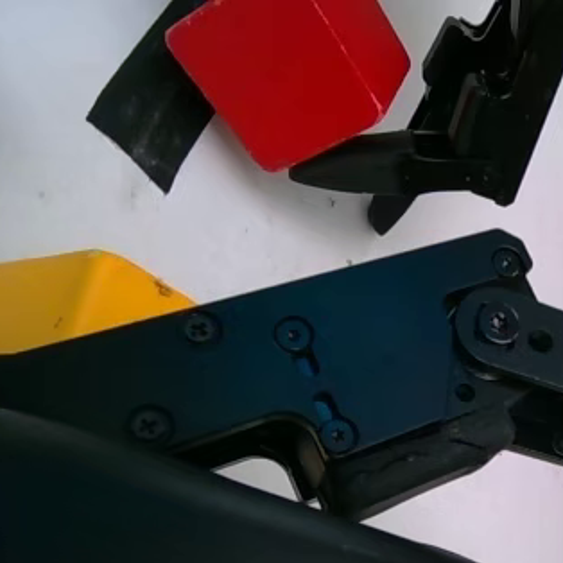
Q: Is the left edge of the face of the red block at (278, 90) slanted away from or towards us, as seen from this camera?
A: away from us
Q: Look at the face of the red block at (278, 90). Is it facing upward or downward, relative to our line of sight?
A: downward
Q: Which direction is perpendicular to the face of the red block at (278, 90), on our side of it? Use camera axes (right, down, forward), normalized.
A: (-0.26, 0.51, -0.82)
